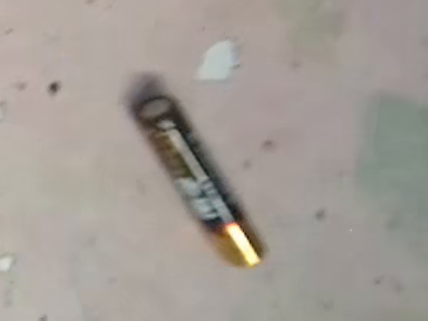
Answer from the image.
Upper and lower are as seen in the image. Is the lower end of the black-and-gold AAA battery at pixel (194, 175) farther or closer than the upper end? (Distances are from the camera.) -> Farther
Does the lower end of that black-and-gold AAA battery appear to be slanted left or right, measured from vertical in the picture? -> Right
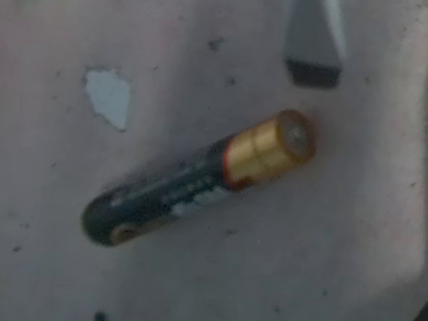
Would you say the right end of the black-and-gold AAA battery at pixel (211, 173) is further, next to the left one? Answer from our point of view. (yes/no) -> No
